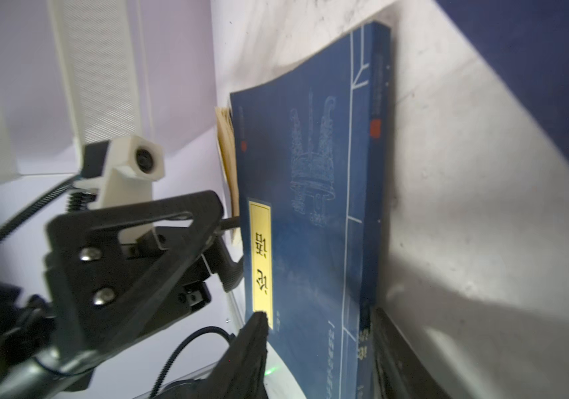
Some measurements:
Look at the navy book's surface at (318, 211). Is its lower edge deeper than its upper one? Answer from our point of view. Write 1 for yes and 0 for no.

1

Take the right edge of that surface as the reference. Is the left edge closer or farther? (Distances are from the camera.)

Farther.

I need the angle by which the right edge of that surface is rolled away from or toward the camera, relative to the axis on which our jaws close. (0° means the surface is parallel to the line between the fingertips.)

Toward by 51 degrees.

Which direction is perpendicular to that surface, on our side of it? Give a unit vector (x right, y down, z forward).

(-0.85, 0.12, -0.51)

